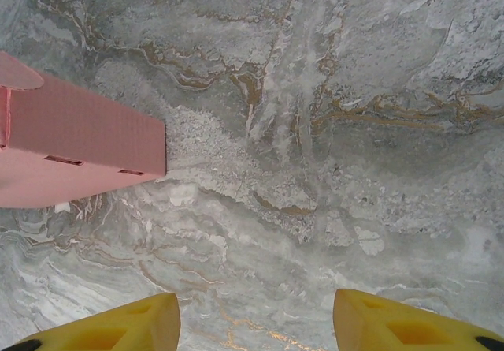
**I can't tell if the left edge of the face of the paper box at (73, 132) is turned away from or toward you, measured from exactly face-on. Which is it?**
toward

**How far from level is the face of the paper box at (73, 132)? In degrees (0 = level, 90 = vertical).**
90 degrees

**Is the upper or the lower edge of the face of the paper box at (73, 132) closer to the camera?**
lower

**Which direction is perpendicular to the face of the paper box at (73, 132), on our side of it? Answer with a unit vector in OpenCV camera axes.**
[0.90, -0.10, -0.42]

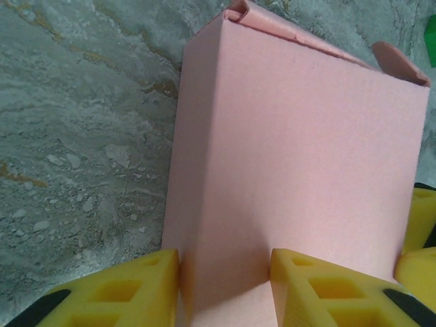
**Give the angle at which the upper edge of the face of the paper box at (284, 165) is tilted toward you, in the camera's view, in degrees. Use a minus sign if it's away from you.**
7

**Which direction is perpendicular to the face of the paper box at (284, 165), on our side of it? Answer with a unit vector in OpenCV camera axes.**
[0.42, 0.09, -0.90]

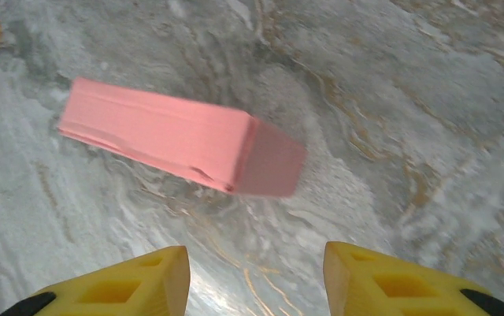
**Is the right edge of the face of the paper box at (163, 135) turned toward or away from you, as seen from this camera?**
toward

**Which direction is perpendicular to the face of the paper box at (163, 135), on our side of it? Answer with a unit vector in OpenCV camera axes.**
[-0.40, -0.14, -0.90]

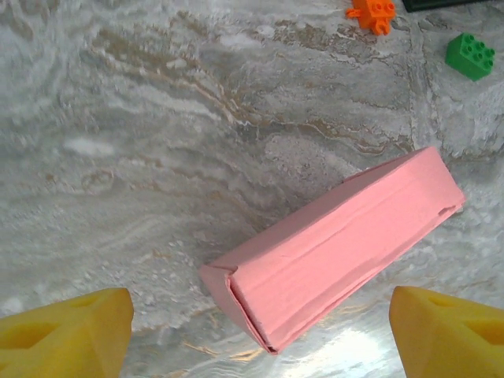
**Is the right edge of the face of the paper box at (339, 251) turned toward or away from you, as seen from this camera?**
away

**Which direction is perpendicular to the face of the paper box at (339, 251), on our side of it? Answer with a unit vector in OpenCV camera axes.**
[0.28, -0.20, -0.94]

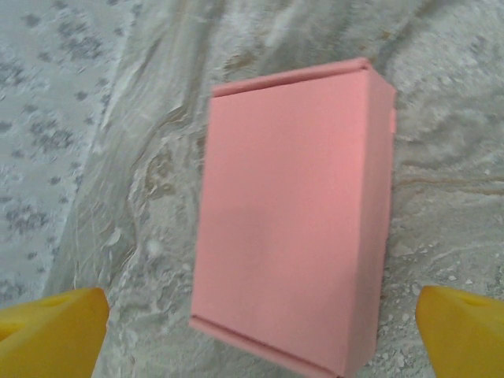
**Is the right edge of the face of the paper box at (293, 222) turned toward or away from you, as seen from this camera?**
toward

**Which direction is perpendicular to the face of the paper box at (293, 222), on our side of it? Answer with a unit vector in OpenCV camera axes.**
[-0.59, -0.07, -0.80]

